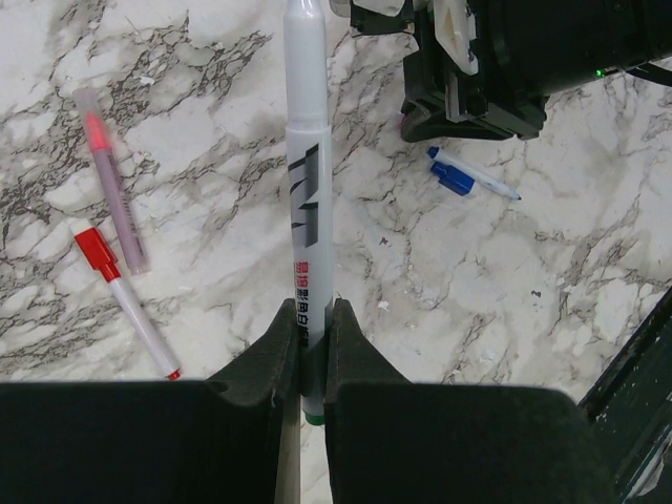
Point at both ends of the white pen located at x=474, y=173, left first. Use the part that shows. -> x=429, y=148 and x=520, y=200
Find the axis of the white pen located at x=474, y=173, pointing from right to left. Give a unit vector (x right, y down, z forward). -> [-0.88, -0.39, -0.27]
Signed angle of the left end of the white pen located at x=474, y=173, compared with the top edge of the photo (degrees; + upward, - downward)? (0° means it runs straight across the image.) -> 30
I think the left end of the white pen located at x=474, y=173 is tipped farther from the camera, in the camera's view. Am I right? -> no
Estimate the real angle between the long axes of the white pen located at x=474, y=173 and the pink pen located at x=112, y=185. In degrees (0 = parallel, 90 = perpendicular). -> 51°
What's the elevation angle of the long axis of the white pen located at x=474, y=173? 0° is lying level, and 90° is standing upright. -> 5°
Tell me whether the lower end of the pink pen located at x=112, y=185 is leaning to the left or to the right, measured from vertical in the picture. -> right
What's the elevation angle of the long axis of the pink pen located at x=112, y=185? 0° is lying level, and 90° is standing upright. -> 1°
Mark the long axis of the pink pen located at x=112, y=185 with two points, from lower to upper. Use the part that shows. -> x=139, y=273 and x=83, y=88
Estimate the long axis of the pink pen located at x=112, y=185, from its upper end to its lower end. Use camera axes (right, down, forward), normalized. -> [0.31, 0.95, -0.03]
